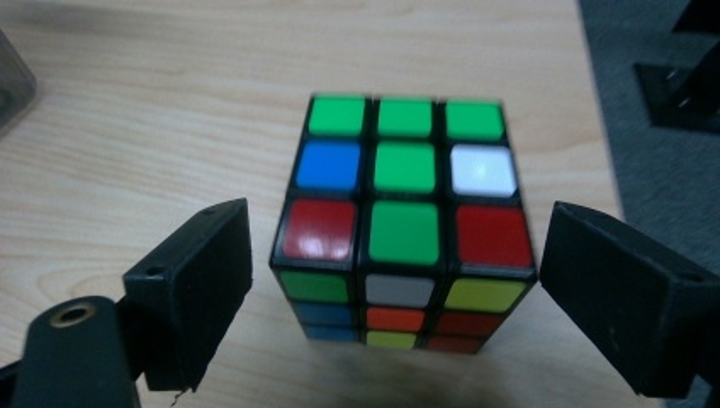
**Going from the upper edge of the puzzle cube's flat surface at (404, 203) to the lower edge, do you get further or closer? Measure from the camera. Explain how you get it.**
Normal (right, down, forward): x=-0.03, y=-0.57, z=-0.82
Result: closer

